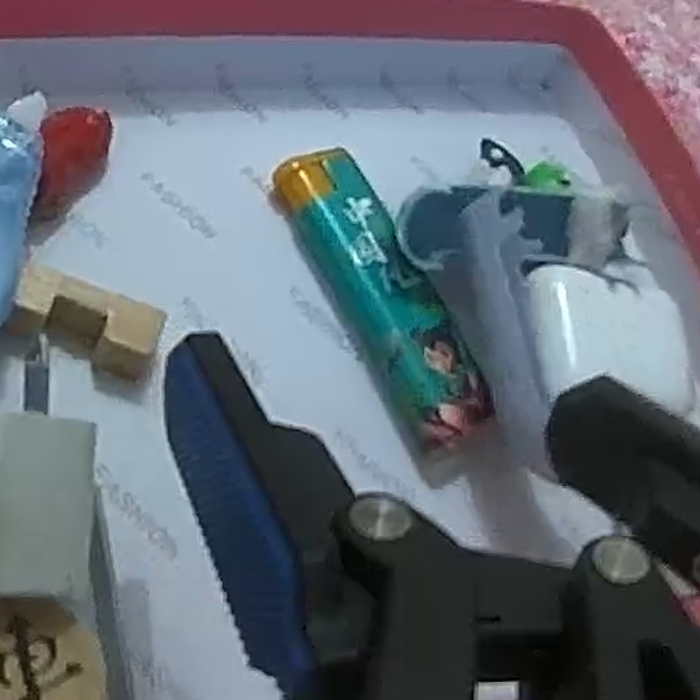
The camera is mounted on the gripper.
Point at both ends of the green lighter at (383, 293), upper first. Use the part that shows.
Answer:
(295, 153) and (464, 436)
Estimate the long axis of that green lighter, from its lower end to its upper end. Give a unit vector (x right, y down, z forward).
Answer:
x=-0.49, y=-0.84, z=0.21
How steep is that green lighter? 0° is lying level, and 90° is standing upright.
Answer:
9°
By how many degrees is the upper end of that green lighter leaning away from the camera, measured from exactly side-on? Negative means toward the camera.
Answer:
15
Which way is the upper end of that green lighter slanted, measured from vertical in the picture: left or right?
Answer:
Left
